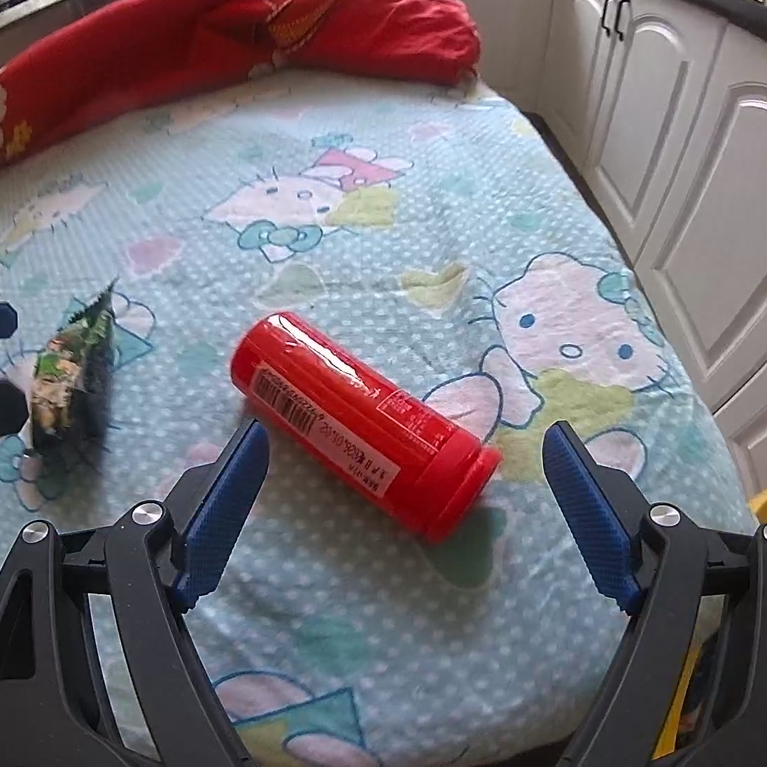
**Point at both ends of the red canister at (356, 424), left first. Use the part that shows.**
(244, 334) and (473, 506)

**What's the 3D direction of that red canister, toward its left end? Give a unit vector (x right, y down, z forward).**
x=-0.78, y=-0.54, z=0.33

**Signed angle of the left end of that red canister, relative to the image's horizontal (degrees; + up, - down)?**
37

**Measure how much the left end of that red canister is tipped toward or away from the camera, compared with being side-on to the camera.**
away by 21°

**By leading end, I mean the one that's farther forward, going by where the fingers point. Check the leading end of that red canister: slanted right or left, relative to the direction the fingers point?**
left

